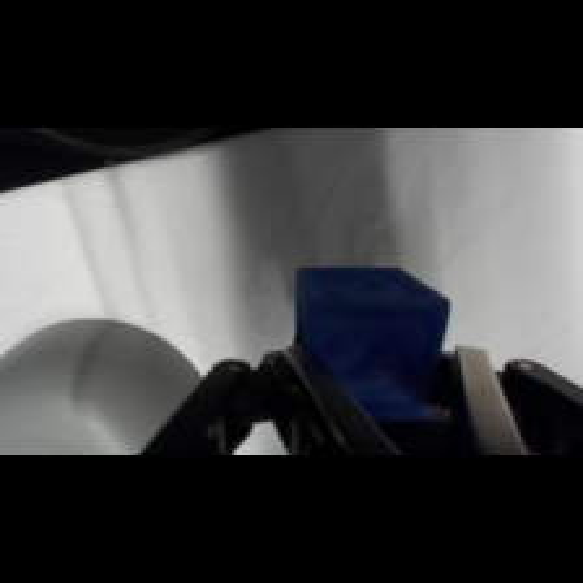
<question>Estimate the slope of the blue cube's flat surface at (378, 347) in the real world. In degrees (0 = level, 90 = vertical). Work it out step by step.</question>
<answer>Normal (right, down, forward): [-0.02, 0.25, -0.97]
Up: [0.00, 0.18, -0.98]
Result: 4°</answer>
